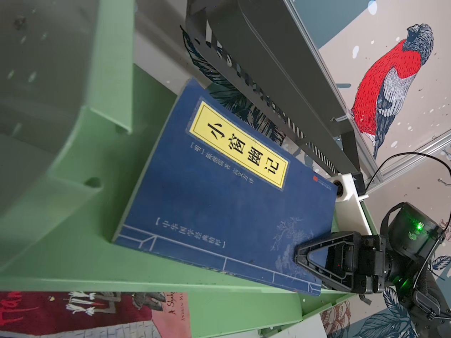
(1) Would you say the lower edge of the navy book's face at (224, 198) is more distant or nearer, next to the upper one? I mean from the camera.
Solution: Nearer.
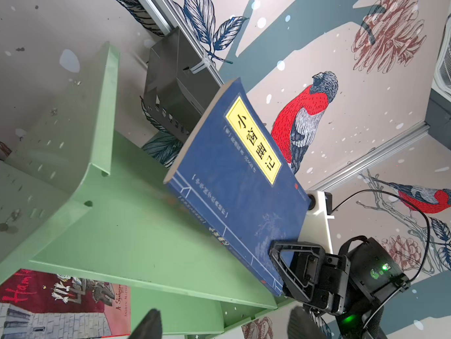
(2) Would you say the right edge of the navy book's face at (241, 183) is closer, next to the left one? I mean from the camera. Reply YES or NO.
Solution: NO
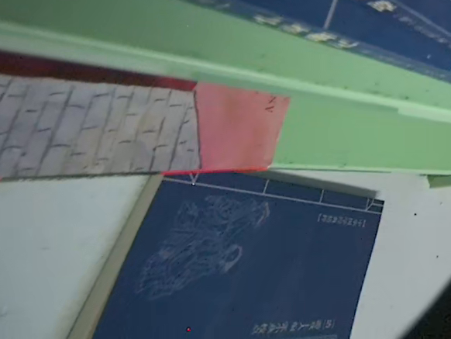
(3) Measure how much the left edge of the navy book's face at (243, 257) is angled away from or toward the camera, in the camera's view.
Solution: Toward by 42 degrees.
